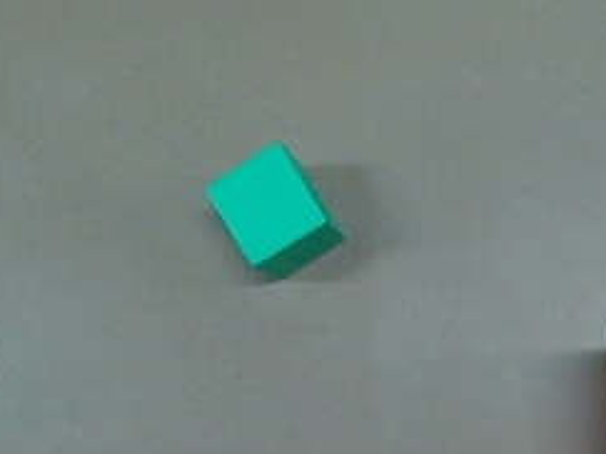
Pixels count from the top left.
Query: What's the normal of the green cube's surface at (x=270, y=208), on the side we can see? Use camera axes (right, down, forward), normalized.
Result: (-0.26, -0.16, -0.95)
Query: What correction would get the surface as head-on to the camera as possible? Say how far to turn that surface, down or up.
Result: turn it 11 deg down
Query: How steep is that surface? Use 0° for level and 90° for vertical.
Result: 0 deg
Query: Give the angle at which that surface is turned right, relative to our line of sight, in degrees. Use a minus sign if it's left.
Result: -17
